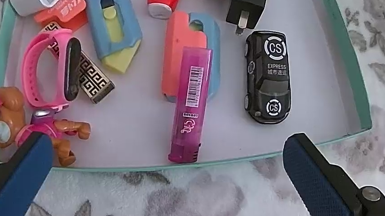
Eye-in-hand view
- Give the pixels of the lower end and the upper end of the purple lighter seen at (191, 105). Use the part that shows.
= (182, 163) and (199, 47)
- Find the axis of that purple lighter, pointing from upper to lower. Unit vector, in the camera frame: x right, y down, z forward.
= x=-0.14, y=0.96, z=0.25
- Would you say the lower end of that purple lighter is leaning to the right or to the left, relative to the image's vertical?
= To the left.
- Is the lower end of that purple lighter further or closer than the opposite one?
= Further.
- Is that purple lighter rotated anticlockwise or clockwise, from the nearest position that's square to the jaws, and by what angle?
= Clockwise by 7 deg.
